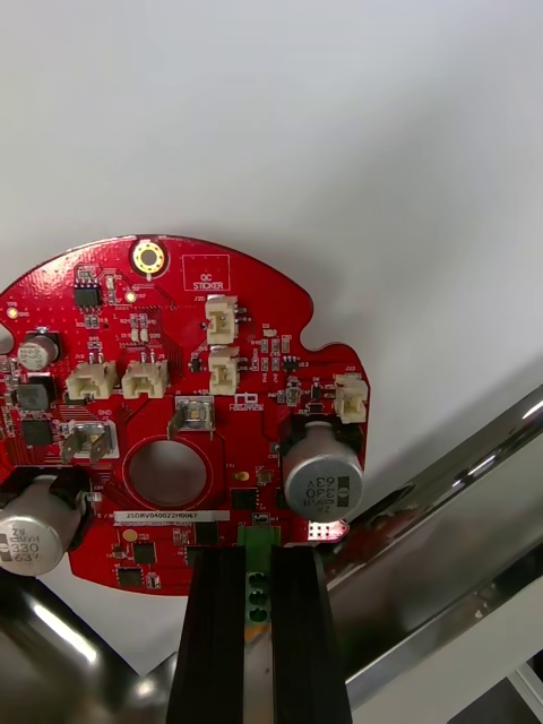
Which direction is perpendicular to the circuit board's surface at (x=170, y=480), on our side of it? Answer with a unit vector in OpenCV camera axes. [0.13, 0.31, -0.94]
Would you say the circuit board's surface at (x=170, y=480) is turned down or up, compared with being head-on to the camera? Down.
